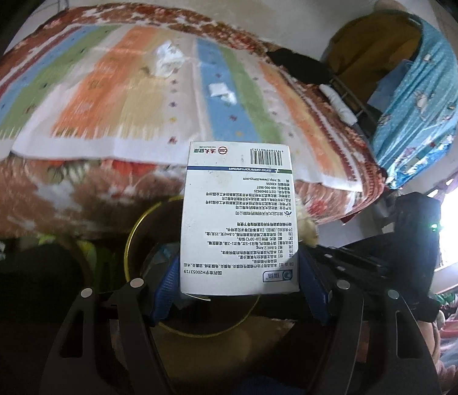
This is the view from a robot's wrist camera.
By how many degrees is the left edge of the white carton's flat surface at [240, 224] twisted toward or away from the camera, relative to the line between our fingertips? 4° toward the camera
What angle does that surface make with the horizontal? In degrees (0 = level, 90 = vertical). 26°
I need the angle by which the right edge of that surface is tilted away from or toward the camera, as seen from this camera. 5° away from the camera
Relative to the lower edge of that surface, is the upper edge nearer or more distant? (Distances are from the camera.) More distant
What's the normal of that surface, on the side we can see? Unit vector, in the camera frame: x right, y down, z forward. (0.03, -0.33, -0.94)
